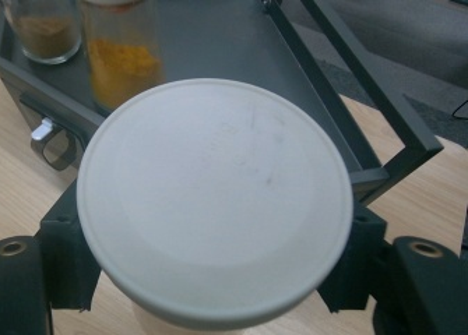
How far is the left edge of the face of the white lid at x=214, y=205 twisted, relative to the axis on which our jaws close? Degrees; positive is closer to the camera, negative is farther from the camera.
-2
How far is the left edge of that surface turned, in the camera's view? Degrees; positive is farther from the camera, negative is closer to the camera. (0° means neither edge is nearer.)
-6
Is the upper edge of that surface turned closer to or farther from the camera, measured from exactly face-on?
farther from the camera
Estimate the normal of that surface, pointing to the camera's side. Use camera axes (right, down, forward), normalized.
(0.15, -0.53, -0.84)
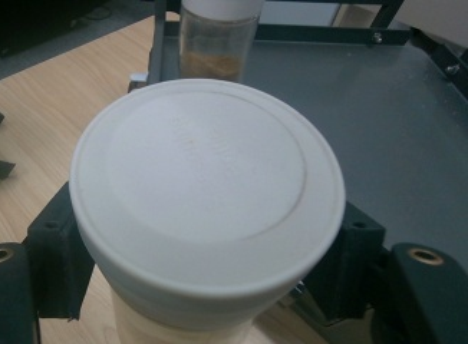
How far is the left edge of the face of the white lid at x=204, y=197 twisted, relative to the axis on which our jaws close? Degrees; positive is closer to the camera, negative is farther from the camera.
1
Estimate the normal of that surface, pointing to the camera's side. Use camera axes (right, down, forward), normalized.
(0.19, -0.61, -0.77)
